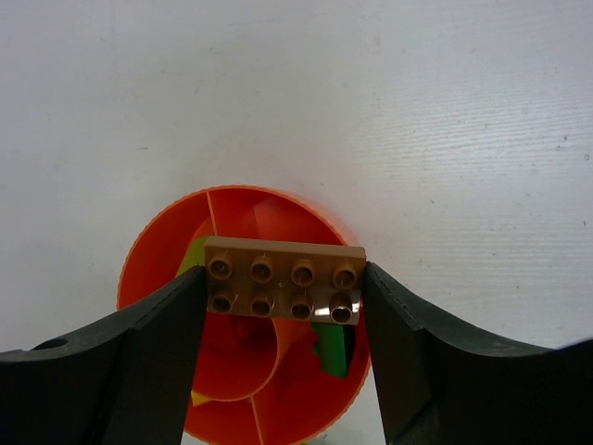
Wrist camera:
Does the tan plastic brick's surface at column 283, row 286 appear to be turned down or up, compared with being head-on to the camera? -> Down.
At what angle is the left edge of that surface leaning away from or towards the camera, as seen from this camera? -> 8° away.
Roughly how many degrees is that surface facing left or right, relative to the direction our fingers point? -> 6° left.
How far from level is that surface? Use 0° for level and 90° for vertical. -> 15°.
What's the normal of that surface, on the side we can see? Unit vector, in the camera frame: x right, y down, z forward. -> (-0.09, 0.29, -0.95)
